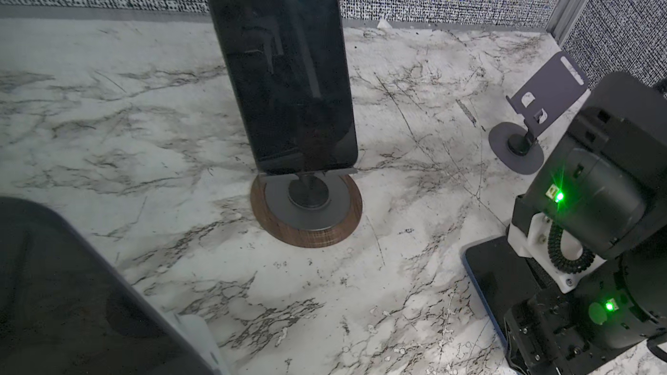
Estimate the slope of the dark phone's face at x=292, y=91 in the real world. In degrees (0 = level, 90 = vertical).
58 deg

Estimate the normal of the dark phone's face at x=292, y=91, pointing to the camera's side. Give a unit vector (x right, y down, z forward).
x=0.15, y=0.33, z=-0.93

